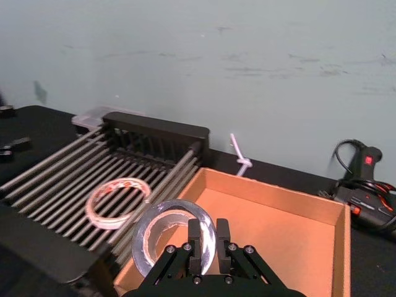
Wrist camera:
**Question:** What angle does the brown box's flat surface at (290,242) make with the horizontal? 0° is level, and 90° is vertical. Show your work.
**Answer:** Normal (right, down, forward): [-0.08, -0.84, -0.54]
Up: [-0.08, -0.84, -0.54]
Result: 0 degrees.

